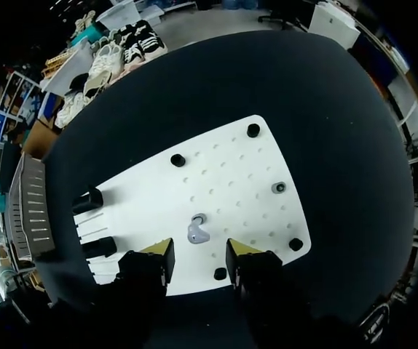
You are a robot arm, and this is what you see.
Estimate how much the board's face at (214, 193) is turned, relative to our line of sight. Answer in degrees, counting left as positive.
5
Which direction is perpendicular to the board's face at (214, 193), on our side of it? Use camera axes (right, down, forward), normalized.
[-0.13, -0.15, -0.98]
